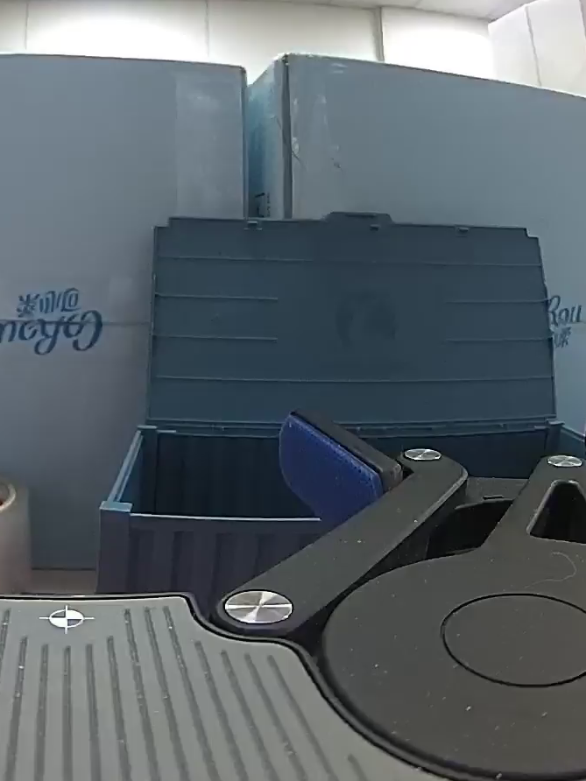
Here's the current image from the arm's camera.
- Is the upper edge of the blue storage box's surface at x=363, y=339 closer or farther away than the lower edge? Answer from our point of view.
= farther away
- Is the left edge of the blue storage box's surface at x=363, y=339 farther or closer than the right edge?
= closer
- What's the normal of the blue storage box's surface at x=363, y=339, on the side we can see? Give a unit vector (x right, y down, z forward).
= (0.21, -0.20, -0.96)
